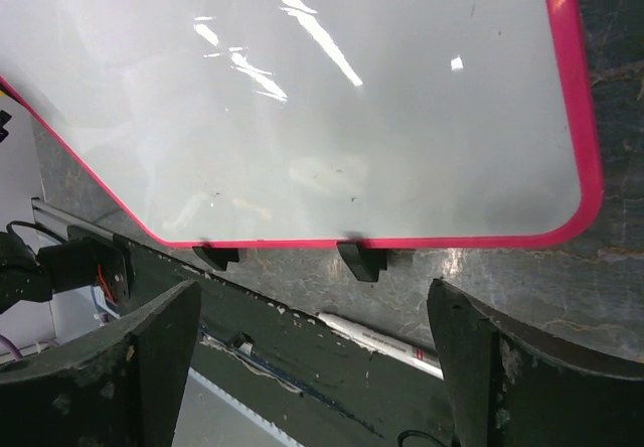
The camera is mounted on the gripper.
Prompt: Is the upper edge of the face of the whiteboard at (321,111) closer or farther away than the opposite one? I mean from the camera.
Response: closer

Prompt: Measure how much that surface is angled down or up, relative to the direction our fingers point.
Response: 3 deg down

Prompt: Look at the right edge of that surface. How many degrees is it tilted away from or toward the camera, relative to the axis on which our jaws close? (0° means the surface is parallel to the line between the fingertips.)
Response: 30 deg toward

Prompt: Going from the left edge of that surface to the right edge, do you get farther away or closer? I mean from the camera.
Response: closer

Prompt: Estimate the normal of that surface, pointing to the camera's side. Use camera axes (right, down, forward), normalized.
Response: (-0.49, 0.67, -0.56)

